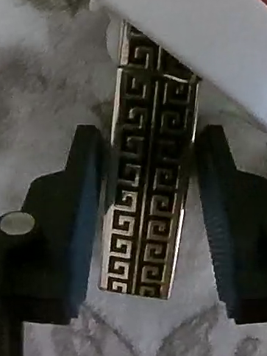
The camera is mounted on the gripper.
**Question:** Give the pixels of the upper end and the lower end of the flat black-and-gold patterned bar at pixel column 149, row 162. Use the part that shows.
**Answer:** column 161, row 27 and column 136, row 296

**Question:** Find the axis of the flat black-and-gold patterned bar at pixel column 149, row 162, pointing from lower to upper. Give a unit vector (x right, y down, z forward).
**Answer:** (0.08, -0.93, -0.37)

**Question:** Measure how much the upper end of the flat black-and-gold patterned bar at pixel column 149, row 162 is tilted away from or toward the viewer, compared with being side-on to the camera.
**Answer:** toward the viewer by 22 degrees

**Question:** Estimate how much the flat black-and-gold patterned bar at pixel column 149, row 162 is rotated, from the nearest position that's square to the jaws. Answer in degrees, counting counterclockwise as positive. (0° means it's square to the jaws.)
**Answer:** -4

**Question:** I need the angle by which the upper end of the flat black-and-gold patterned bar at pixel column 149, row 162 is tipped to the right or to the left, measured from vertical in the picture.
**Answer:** to the right by 5 degrees

